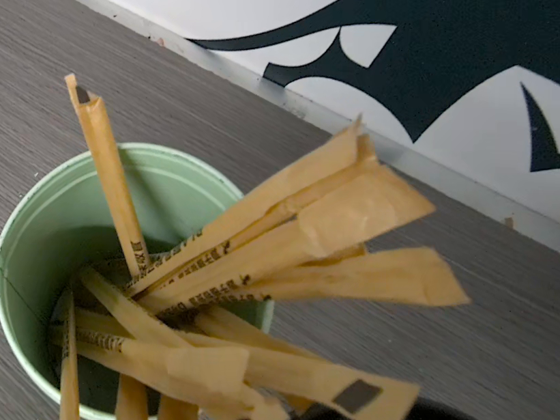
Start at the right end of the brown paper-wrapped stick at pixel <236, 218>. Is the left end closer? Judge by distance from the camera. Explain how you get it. Ends: left <130, 293>; right <364, 129>
Axis, right to left (right, down, forward): x=-0.70, y=0.47, z=0.54
Result: No.
